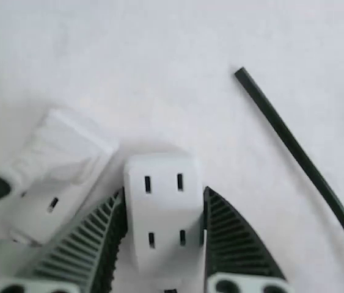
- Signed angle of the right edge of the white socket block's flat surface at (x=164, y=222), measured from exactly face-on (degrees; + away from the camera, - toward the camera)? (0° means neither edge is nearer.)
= 5
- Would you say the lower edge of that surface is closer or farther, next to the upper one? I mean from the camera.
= farther
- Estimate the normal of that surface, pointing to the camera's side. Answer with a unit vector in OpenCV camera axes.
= [0.11, 0.19, -0.98]
